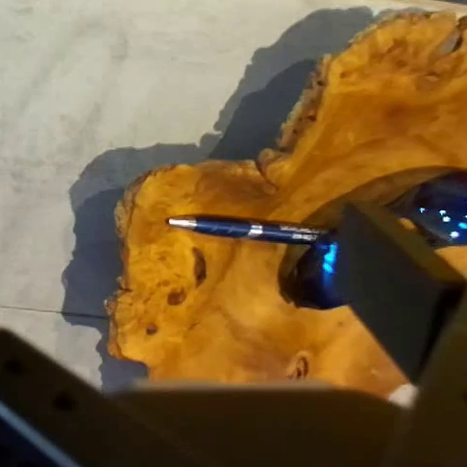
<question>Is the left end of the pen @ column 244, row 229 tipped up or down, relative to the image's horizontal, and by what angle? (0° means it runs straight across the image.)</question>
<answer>6° up</answer>
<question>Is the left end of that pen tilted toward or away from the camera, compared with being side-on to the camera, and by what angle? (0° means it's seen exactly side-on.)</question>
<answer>27° toward the camera</answer>
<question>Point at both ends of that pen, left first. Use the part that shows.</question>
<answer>column 168, row 220 and column 325, row 237</answer>
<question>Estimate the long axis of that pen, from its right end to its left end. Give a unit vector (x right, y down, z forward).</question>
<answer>(-0.90, -0.08, -0.44)</answer>
